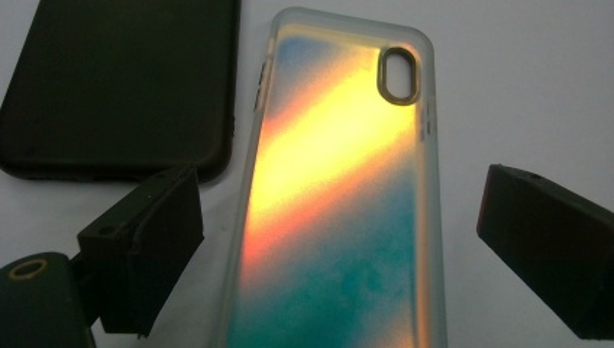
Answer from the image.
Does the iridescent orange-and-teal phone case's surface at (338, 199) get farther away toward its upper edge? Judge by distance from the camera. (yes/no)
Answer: yes
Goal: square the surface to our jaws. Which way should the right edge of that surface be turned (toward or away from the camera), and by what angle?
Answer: turn it toward the camera by 8°
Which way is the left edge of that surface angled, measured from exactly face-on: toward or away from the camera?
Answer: toward
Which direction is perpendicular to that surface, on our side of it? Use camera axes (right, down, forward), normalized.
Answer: [0.14, -0.35, -0.93]
